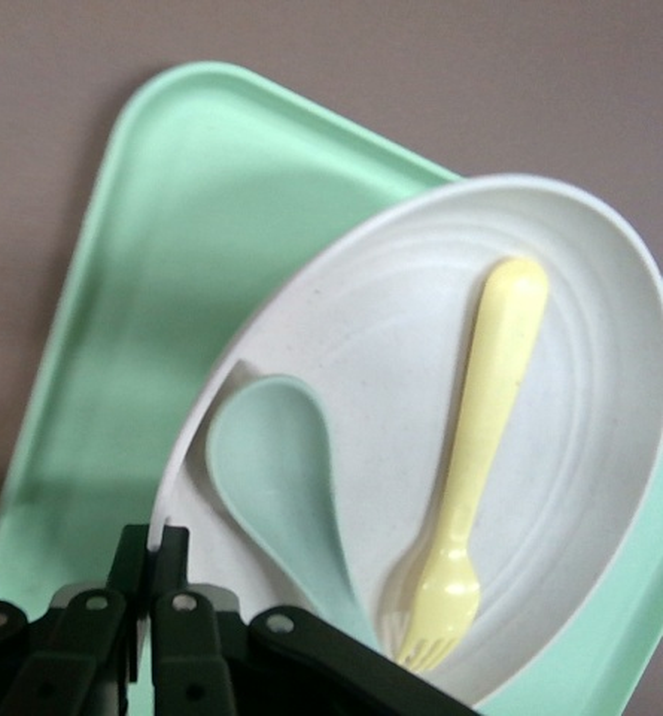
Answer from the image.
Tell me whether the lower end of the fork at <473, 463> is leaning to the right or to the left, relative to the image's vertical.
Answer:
left
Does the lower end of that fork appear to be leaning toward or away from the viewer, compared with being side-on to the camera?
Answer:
away
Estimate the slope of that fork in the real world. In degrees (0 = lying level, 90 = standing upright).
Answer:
1 deg
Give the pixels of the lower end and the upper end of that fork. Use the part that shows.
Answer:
<425, 676> and <518, 257>
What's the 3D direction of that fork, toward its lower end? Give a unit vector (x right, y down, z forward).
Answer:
(-0.14, 0.97, 0.21)
